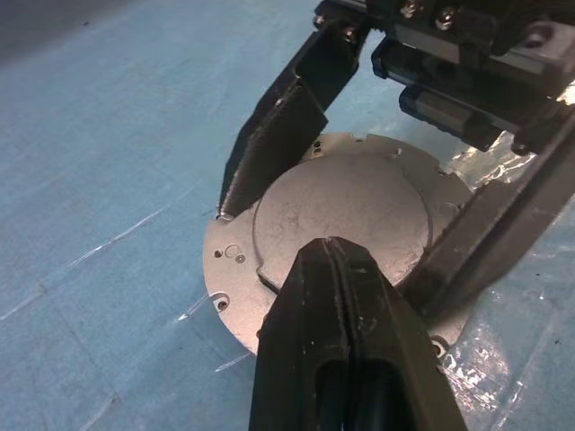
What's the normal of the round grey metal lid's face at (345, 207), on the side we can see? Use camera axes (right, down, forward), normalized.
x=-0.17, y=-0.54, z=-0.83
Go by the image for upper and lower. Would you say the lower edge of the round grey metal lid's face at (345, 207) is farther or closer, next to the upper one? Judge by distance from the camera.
Closer.
